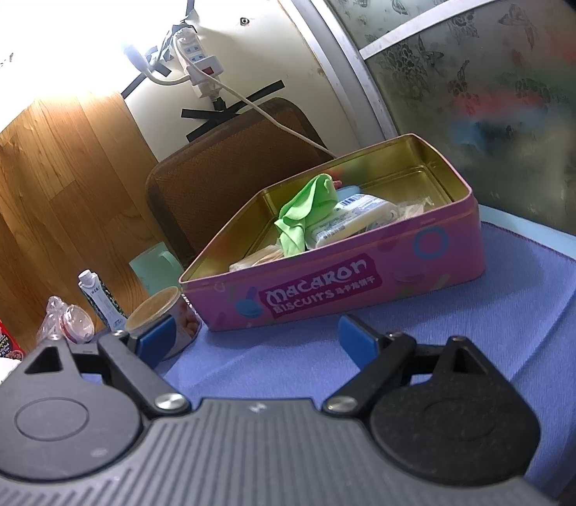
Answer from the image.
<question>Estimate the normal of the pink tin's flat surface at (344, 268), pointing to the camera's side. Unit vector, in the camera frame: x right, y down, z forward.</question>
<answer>(-0.22, 0.53, -0.82)</answer>
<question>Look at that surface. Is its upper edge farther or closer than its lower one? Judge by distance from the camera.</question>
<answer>closer</answer>
